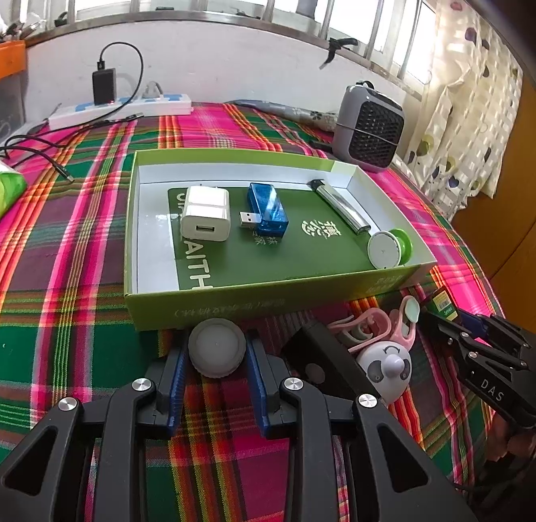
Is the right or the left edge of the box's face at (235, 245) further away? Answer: the right edge
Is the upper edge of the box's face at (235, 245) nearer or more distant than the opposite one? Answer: more distant
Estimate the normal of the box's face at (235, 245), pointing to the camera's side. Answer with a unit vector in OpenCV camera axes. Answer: [0.28, -0.63, -0.72]
